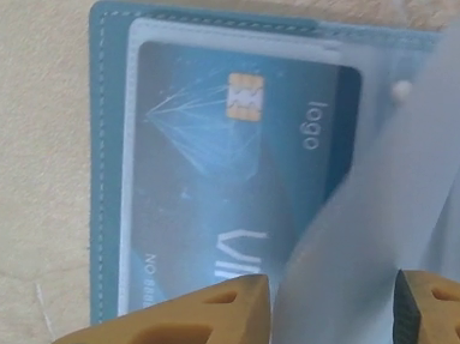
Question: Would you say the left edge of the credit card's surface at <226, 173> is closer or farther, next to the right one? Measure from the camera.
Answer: Farther

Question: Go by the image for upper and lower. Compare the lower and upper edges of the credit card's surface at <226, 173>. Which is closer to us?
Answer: The upper edge

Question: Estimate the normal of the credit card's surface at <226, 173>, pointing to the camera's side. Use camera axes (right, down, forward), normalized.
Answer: [-0.35, 0.26, -0.90]

